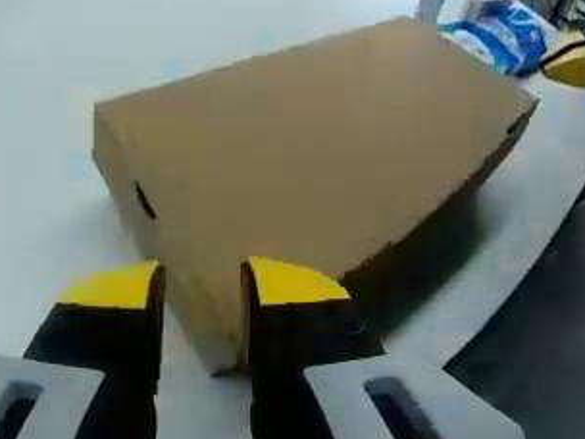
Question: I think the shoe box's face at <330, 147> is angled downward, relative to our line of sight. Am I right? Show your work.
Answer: Normal (right, down, forward): (0.25, -0.55, -0.80)
Result: No.

